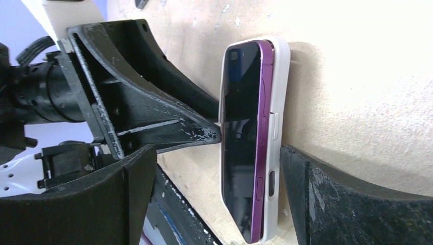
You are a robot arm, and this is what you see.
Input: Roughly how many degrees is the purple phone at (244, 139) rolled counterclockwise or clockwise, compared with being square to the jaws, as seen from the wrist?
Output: clockwise by 1°
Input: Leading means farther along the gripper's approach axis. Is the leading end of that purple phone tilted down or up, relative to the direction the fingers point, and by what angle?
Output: up by 50°
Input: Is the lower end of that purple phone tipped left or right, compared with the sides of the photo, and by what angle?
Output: left by 2°
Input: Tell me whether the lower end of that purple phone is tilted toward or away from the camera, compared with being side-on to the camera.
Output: away from the camera
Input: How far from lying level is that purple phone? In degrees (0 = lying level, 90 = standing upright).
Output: 1°
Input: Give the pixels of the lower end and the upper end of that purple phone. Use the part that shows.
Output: (241, 242) and (248, 40)
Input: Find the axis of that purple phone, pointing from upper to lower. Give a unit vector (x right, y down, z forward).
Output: x=-0.01, y=0.98, z=0.19
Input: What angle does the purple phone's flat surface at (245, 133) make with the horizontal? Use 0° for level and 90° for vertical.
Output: 5°
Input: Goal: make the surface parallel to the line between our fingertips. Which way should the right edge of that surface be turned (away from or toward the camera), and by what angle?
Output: turn it away from the camera by 56°
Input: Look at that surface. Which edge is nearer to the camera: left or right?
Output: the right edge
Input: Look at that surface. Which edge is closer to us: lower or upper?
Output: the upper edge
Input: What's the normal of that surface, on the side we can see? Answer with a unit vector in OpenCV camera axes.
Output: x=-0.84, y=0.09, z=-0.53
